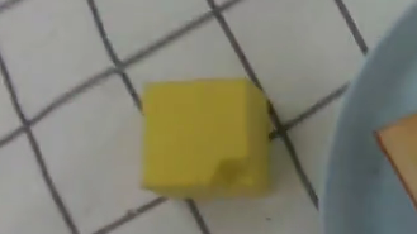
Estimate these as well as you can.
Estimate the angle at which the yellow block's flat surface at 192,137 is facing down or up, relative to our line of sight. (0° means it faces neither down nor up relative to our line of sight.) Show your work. Normal (right, down, forward): (-0.24, -0.16, -0.96)
Result: up by 8°
